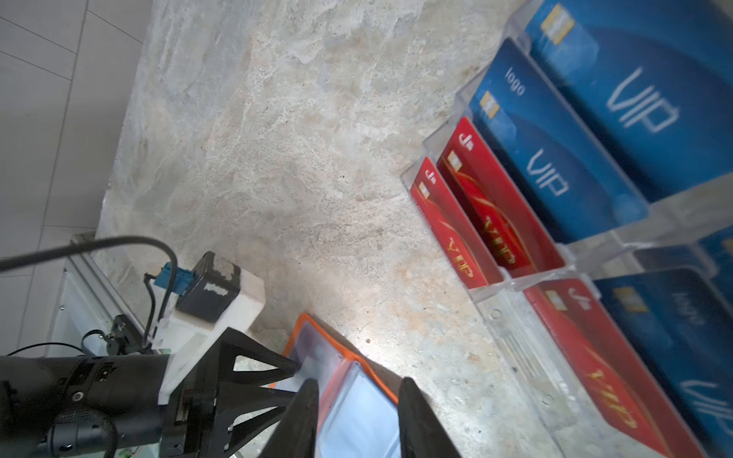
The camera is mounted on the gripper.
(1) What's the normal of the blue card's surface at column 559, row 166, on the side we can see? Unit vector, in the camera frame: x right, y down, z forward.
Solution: [-0.85, 0.35, -0.40]
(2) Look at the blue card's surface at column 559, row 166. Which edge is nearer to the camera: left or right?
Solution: Right.
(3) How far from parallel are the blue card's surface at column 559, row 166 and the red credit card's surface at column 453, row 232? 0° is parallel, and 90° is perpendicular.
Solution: 13 degrees.
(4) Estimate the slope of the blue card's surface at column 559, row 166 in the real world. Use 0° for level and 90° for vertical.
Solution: 48 degrees.
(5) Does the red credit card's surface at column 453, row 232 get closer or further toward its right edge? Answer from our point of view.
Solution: Closer.
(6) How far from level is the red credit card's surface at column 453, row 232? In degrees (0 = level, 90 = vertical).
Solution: 61 degrees.
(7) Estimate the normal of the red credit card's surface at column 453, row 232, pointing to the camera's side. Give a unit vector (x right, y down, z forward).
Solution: [-0.88, 0.44, -0.20]
